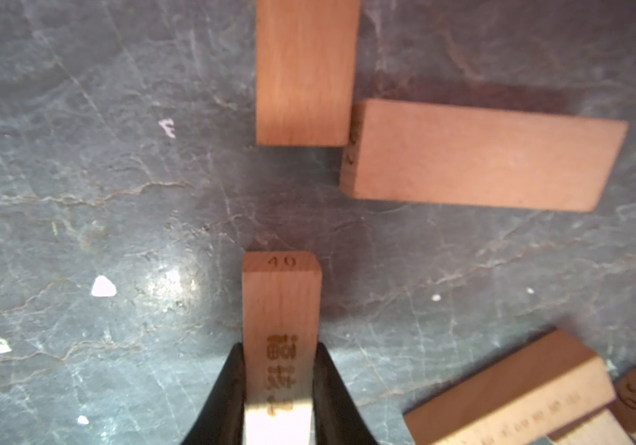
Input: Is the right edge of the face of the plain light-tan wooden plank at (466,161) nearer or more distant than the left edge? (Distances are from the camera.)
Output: More distant.
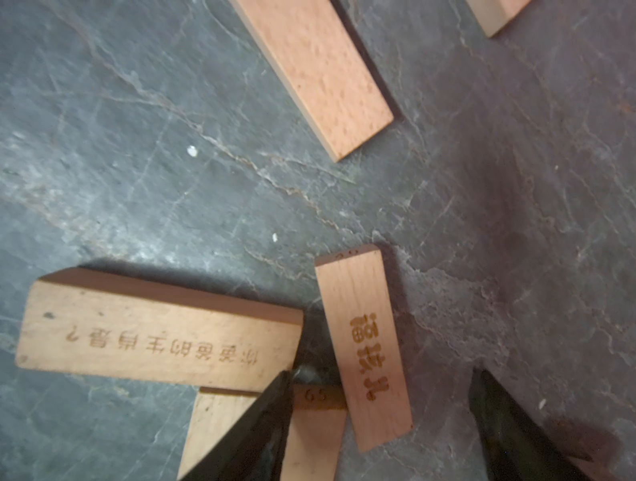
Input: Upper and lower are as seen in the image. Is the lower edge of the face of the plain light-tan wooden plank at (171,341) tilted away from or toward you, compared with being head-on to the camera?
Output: Away.
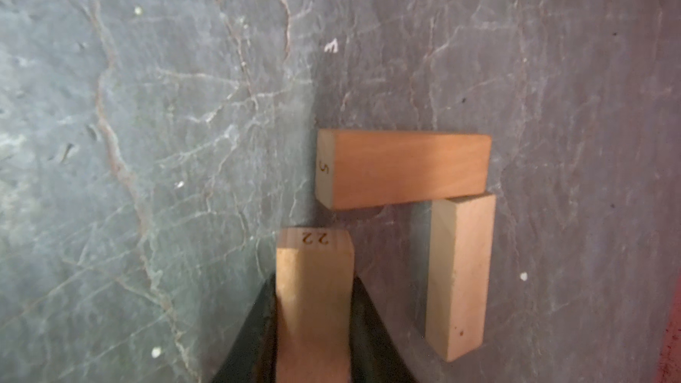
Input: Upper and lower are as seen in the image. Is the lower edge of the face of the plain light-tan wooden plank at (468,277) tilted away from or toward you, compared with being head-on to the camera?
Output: Away.
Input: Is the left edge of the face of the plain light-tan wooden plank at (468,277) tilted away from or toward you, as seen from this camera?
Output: Toward.
